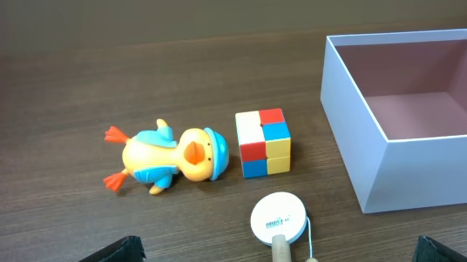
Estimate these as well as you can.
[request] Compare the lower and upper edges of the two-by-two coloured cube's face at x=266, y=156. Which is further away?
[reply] Lower.
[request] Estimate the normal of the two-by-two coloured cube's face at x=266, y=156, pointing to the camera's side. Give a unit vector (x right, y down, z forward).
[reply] [0.06, 0.65, -0.76]
